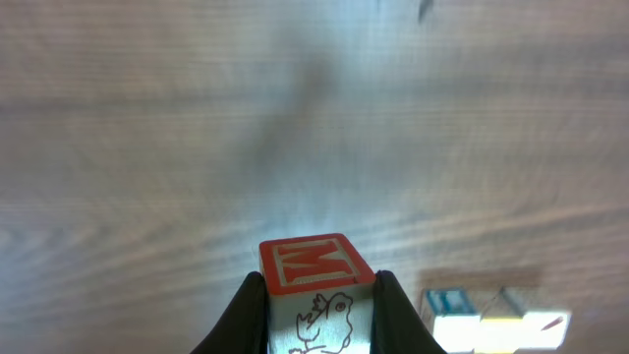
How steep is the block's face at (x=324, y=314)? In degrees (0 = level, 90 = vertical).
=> 14 degrees
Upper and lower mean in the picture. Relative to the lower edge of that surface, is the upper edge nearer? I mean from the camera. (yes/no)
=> yes
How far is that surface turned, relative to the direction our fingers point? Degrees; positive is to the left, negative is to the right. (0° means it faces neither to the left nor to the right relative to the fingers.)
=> -13
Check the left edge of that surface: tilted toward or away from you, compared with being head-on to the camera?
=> toward
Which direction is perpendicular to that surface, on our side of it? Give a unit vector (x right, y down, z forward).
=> (0.21, 0.18, -0.96)
